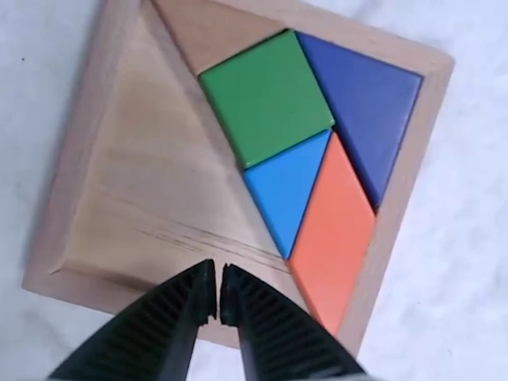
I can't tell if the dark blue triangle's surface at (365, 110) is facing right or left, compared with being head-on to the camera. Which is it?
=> Right.
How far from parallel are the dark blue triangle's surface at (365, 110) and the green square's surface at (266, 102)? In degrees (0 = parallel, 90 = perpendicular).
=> 3°.
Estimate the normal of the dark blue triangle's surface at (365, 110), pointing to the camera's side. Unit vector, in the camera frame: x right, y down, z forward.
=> x=0.15, y=-0.01, z=-0.99
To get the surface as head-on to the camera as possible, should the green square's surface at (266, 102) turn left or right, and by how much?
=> Turn it left by 8°.
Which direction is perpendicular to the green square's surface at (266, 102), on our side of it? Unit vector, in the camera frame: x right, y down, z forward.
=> x=0.10, y=-0.01, z=-0.99
